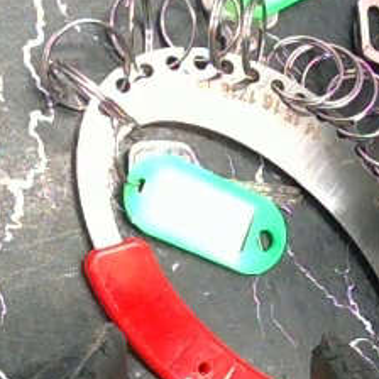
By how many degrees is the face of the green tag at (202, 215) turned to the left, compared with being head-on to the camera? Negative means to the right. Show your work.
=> Normal (right, down, forward): [0.39, -0.17, -0.90]
Result: -24
